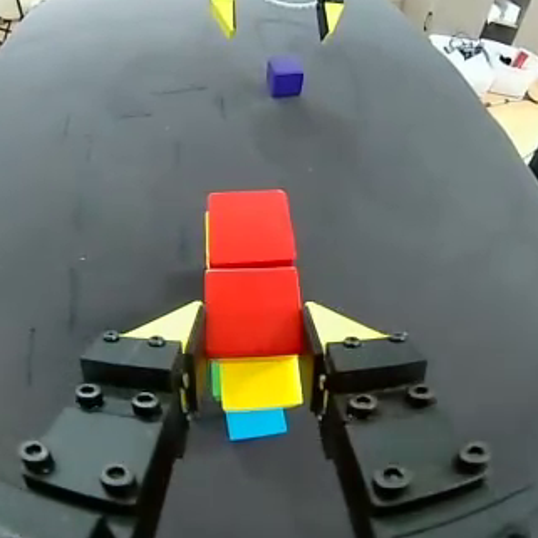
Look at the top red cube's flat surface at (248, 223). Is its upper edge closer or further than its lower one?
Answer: further
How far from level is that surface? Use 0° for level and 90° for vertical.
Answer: 3 degrees
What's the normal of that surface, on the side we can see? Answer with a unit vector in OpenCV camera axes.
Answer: x=0.04, y=-0.43, z=-0.90
